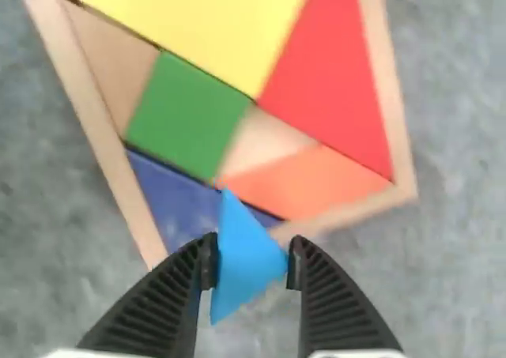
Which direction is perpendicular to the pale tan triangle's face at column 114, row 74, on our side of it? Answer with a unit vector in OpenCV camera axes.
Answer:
(0.22, 0.25, -0.94)
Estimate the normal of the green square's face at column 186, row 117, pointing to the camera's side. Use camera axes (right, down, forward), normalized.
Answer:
(0.15, 0.24, -0.96)
